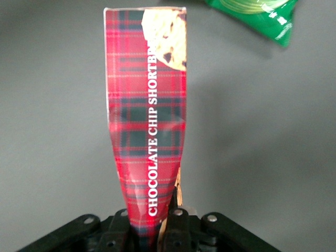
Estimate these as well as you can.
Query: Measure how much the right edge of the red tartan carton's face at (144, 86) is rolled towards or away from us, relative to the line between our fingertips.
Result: 0°
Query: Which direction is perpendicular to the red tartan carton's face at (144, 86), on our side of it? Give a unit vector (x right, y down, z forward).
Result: x=-0.01, y=0.04, z=-1.00
